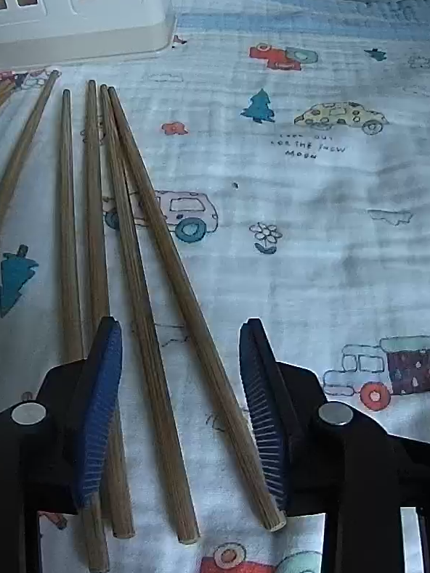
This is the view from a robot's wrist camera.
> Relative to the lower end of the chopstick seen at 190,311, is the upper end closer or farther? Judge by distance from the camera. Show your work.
Ends: upper 107,87; lower 275,530
Axis, lower to upper (right, down, forward): (-0.35, -0.81, 0.47)
Result: Farther
